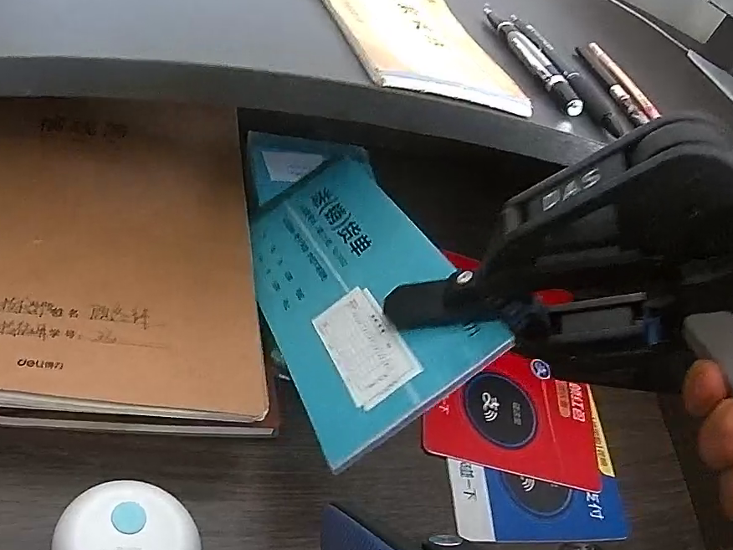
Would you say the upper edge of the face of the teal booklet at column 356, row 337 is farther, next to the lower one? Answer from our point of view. Yep.
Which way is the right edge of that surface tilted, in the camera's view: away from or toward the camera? Toward the camera.
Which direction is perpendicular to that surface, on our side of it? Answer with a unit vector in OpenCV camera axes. [-0.49, -0.53, -0.70]
